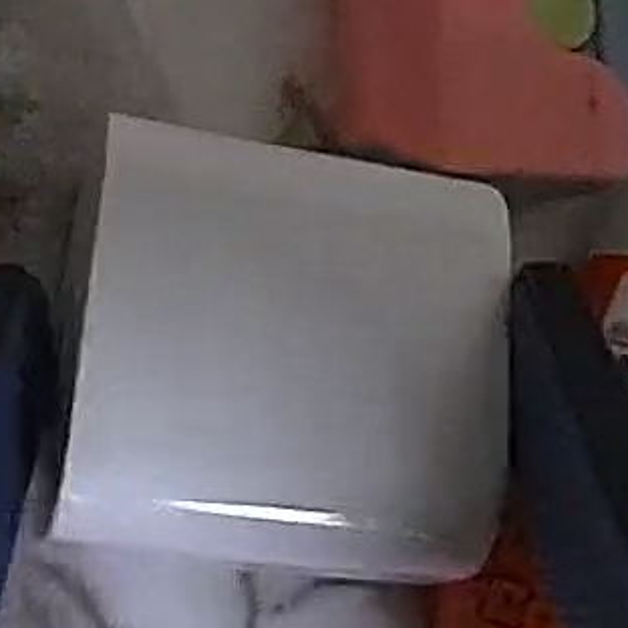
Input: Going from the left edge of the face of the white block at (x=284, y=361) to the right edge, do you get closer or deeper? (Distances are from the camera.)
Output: deeper
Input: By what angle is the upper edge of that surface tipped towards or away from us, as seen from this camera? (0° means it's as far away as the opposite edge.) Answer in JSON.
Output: {"direction": "away", "degrees": 4}
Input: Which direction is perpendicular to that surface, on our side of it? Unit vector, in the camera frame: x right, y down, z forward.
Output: (0.24, -0.10, -0.97)
